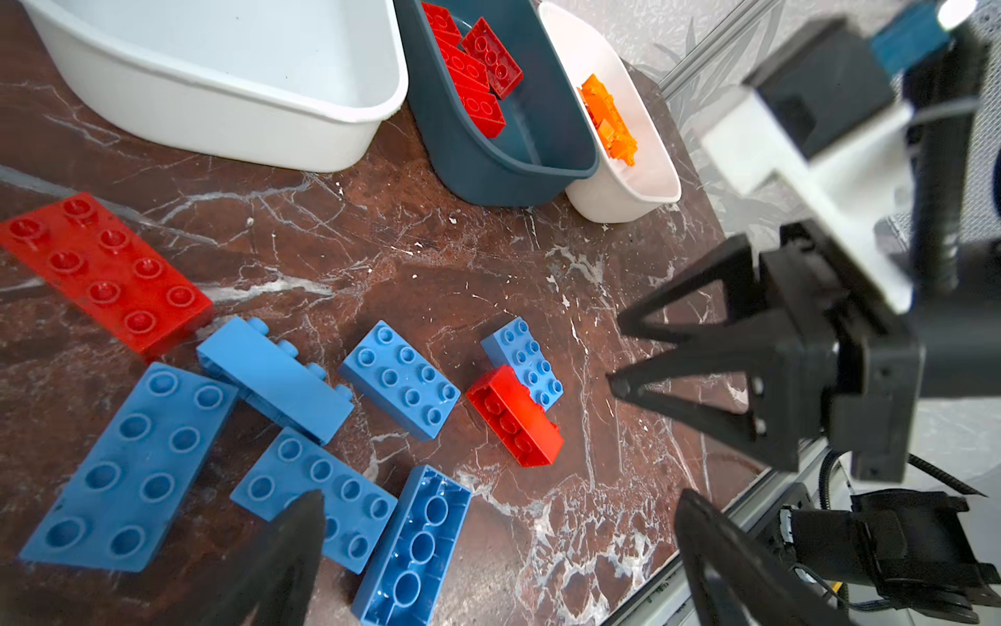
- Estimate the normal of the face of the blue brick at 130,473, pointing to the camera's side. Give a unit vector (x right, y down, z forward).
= (0.59, -0.40, -0.70)
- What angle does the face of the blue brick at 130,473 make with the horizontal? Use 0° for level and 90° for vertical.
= 4°
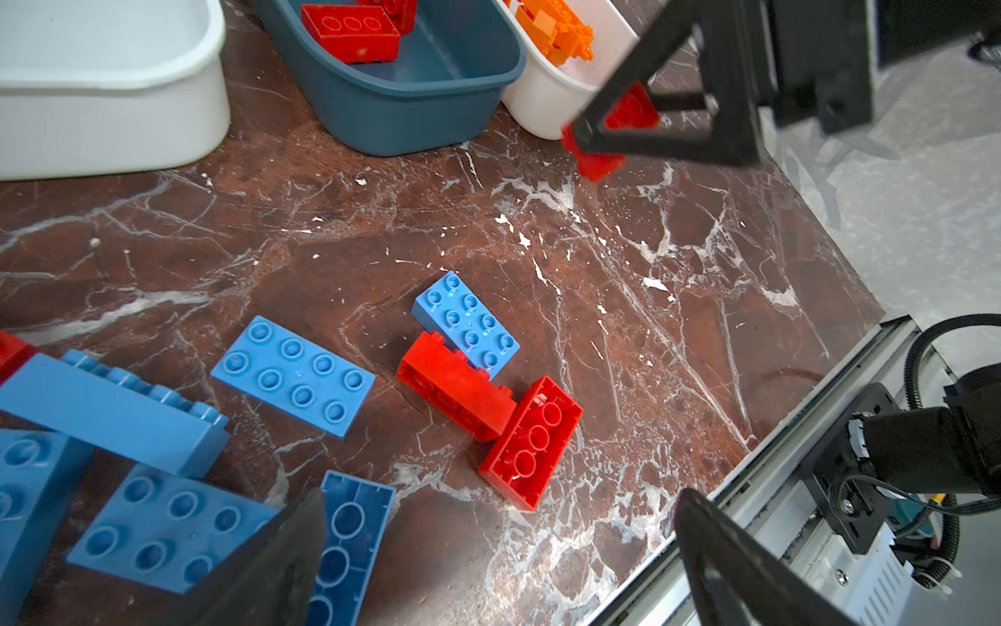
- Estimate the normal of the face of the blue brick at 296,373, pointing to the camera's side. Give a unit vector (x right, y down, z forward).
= (0.38, -0.42, -0.82)
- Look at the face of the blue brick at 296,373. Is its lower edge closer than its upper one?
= yes
